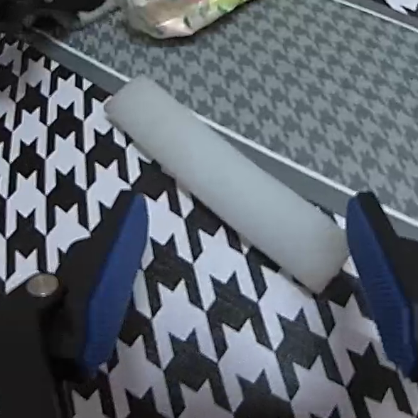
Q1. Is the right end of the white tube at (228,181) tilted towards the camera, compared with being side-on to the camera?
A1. yes

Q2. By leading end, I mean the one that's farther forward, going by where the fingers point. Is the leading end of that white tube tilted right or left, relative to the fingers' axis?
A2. left

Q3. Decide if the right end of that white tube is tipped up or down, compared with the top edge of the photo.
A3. down

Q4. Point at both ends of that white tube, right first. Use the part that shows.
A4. (339,270) and (120,87)

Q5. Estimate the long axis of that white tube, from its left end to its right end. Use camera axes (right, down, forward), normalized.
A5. (0.67, 0.61, -0.42)

